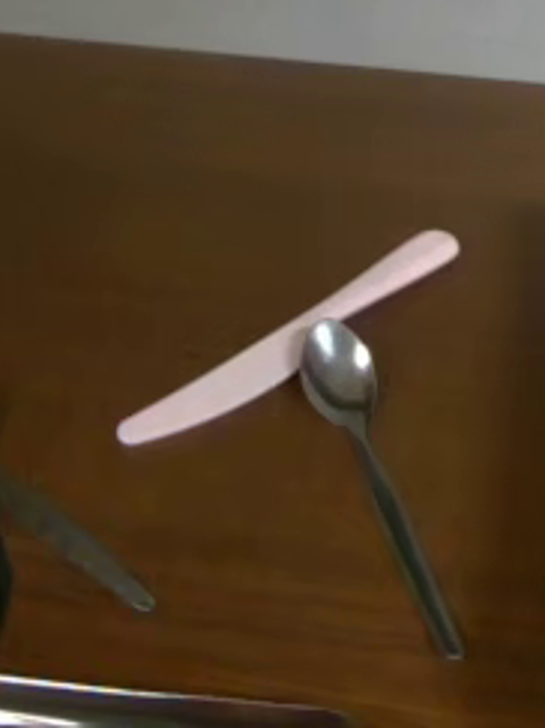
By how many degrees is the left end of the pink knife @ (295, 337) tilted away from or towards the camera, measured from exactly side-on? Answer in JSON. {"direction": "towards", "degrees": 33}
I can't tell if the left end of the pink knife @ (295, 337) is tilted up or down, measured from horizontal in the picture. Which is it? Down.
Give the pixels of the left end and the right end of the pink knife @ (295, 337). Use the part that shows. (128, 452) and (450, 231)
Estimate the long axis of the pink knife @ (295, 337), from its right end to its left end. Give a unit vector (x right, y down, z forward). [-0.72, 0.49, -0.49]
